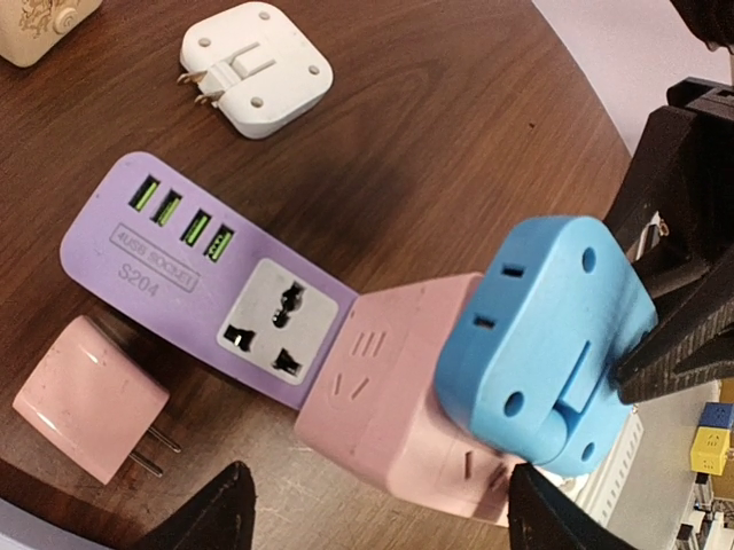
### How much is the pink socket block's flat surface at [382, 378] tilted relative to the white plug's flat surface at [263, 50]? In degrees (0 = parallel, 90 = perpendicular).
89 degrees

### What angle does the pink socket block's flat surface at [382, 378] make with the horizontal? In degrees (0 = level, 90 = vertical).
89 degrees

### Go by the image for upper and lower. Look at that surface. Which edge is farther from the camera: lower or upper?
upper

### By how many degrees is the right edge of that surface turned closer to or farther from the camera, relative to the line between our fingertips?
48 degrees closer

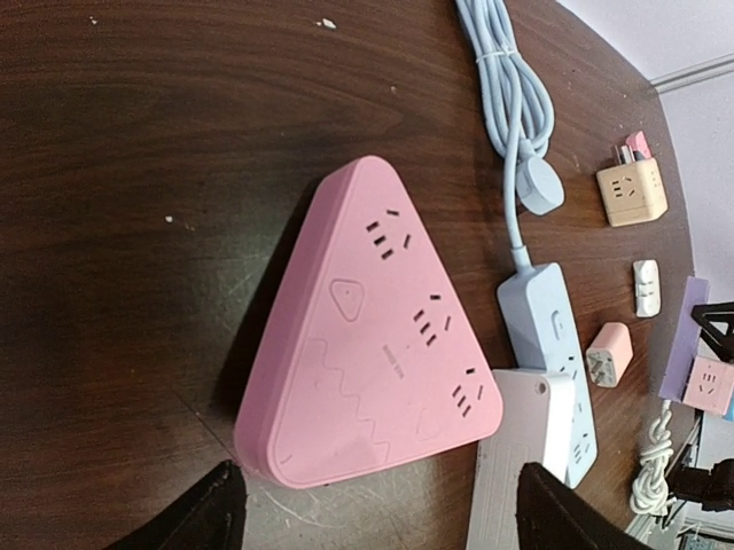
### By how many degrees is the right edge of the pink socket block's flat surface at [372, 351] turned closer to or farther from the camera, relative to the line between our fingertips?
41 degrees farther

